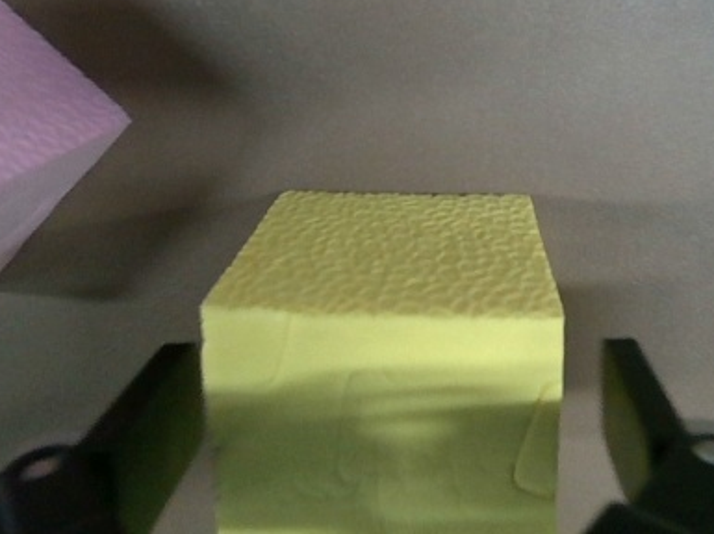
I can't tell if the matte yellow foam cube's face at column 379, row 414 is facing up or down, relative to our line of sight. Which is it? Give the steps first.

Normal (right, down, forward): [-0.14, 0.38, -0.91]
Result: down

